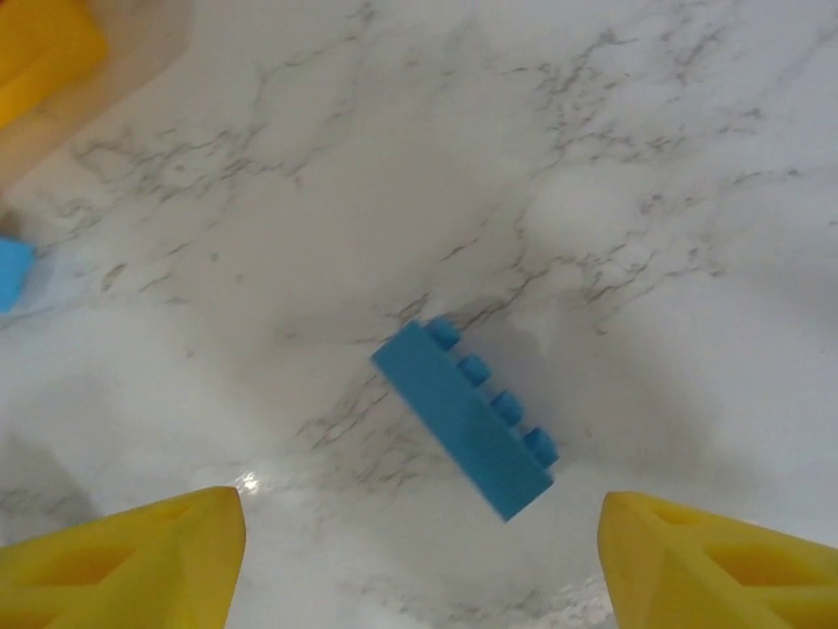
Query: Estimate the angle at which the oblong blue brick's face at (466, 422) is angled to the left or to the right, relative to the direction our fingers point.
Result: to the left by 13 deg
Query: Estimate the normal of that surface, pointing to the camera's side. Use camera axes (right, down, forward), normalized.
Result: x=-0.20, y=-0.05, z=-0.98
